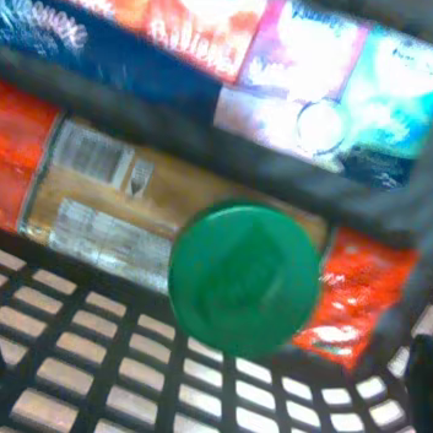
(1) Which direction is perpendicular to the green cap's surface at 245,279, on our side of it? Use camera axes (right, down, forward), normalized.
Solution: (0.00, 0.15, -0.99)
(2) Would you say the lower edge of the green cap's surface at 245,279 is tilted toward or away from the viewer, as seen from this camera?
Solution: away from the viewer
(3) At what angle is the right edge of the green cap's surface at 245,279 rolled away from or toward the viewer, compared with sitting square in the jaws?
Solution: 1° toward the viewer
